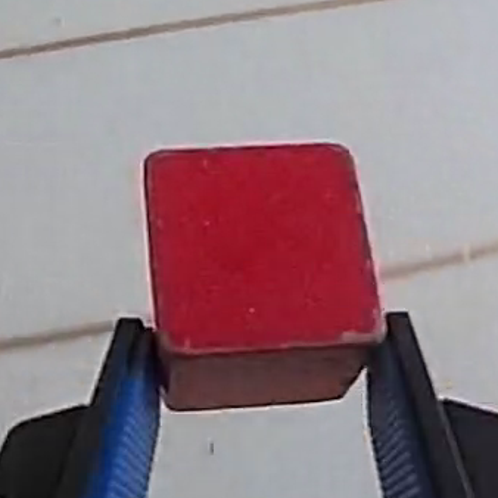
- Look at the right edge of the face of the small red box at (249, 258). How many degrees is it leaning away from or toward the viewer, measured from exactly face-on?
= 3° away from the viewer.
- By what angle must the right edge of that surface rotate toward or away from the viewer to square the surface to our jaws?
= Turn it 3° toward the viewer.
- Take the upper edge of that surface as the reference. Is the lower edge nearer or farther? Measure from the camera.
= Nearer.
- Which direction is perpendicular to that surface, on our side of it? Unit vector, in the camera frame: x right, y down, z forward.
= (0.06, -0.33, -0.94)
